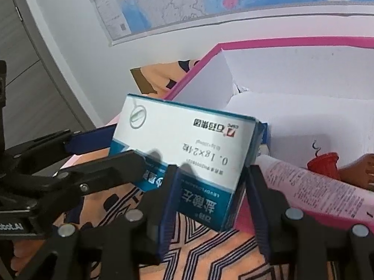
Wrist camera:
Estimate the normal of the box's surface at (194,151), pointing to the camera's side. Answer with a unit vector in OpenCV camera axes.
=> x=-0.56, y=-0.18, z=-0.81
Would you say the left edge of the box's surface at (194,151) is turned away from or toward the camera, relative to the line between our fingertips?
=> Away from the camera.
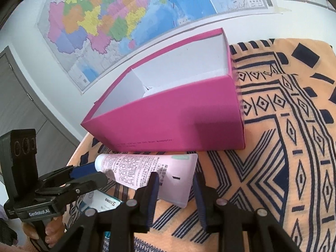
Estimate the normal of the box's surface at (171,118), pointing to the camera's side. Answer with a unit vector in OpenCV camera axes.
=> x=-0.29, y=0.76, z=-0.58
